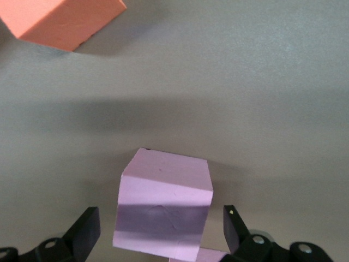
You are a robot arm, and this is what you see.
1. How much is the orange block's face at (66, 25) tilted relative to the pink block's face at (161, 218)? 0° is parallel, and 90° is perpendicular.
90 degrees
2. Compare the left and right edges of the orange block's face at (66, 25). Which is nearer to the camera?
left
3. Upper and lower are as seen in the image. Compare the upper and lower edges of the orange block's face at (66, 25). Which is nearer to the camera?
upper
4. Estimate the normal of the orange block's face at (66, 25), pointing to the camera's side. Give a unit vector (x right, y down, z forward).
x=0.54, y=0.83, z=0.13
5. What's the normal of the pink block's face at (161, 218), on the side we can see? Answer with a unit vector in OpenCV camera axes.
x=-0.08, y=0.22, z=-0.97
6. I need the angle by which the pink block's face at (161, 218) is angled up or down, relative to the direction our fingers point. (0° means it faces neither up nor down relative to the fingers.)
6 degrees down
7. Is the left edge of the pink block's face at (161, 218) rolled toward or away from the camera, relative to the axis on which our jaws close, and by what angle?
5 degrees away
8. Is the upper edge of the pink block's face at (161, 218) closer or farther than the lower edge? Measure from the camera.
closer
